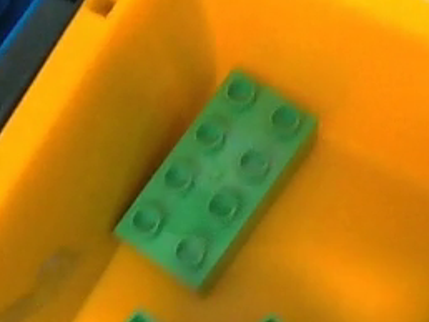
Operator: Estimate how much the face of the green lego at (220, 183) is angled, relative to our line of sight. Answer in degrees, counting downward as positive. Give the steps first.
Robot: Normal (right, down, forward): x=-0.07, y=-0.25, z=-0.97
Result: -12
